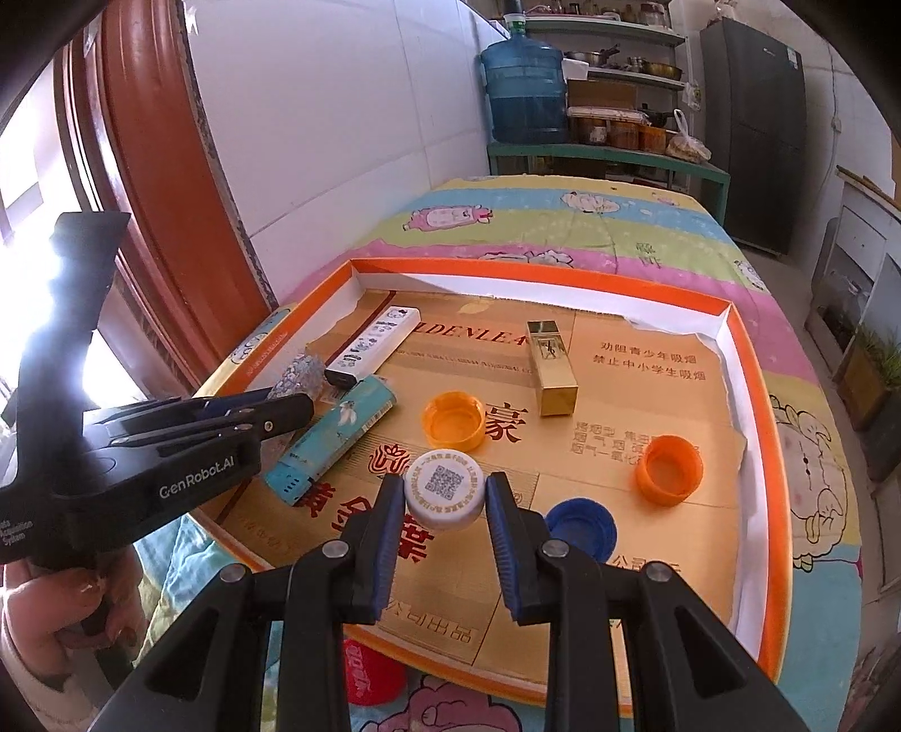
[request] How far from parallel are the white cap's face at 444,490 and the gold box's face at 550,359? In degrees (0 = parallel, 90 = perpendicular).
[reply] 14 deg.
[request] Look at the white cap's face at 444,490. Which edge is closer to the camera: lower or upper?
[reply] Lower.
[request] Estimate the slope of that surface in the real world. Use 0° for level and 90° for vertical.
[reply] 8 deg.
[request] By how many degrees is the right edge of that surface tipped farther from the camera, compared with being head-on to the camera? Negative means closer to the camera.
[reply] -4
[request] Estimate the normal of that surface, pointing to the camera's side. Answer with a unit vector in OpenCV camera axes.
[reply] [-0.05, -0.65, -0.76]
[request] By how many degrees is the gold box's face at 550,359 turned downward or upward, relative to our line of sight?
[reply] Up by 51 deg.
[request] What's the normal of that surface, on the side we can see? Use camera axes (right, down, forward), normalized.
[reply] [-0.19, -0.77, -0.61]
